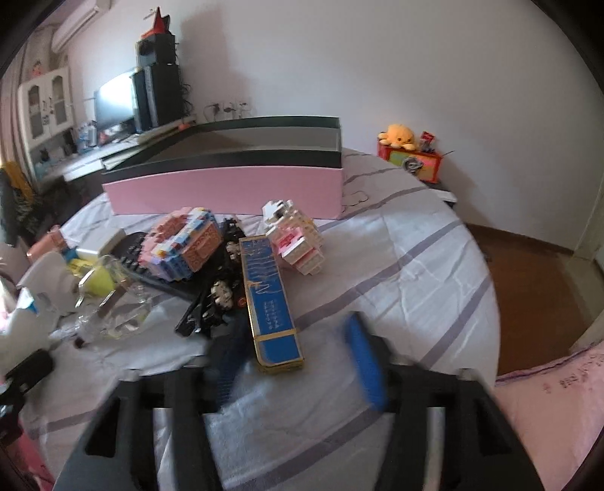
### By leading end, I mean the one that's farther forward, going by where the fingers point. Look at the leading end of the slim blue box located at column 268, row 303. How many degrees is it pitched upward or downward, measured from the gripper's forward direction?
35° upward

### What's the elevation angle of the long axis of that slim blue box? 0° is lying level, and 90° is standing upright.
8°

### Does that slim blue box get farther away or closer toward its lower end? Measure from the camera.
Closer

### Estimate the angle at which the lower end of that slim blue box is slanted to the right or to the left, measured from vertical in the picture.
13° to the right

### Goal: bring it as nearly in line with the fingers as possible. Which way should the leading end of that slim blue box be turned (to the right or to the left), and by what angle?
Turn it 18° to the right

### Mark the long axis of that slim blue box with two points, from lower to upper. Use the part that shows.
column 285, row 370 and column 253, row 236

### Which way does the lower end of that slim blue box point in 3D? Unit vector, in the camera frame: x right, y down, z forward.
x=0.28, y=0.70, z=-0.66

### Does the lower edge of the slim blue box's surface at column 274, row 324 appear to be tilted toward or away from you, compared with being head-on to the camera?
Toward me

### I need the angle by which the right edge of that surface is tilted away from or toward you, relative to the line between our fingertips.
1° away from me

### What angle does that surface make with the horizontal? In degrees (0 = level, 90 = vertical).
10°

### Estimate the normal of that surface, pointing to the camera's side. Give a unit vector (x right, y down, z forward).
x=0.03, y=-0.67, z=-0.74

